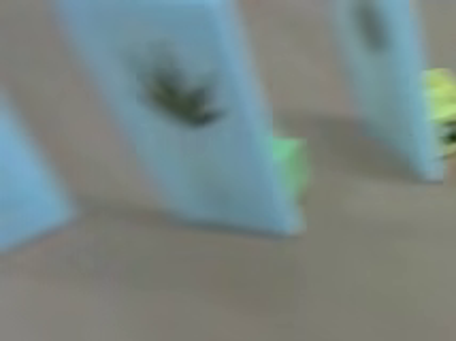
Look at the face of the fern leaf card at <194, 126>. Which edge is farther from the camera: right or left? the left edge
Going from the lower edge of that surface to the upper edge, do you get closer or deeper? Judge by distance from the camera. closer
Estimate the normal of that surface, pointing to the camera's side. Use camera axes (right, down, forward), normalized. x=-0.48, y=0.52, z=-0.71
